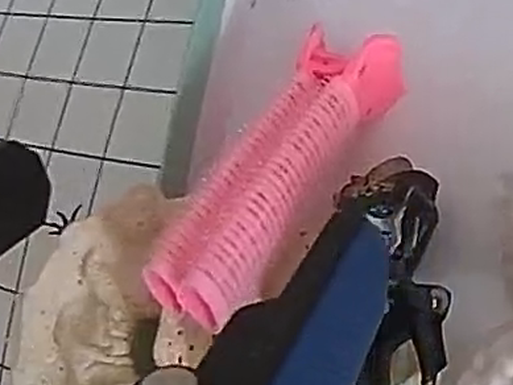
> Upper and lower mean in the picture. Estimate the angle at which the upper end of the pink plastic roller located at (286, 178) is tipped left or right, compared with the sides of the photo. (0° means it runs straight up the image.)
Right by 37 deg.
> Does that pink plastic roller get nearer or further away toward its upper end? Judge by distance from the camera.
Further away.
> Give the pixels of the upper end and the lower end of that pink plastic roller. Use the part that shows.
(395, 39) and (181, 320)
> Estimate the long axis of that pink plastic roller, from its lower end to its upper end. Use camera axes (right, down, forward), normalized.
x=0.55, y=-0.68, z=0.49
